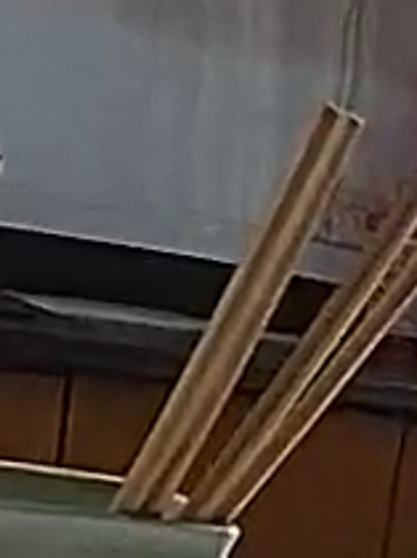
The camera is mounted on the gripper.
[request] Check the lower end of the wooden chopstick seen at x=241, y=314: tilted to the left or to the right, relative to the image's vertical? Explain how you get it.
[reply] Ends: lower x=131, y=519; upper x=344, y=107
Result: left
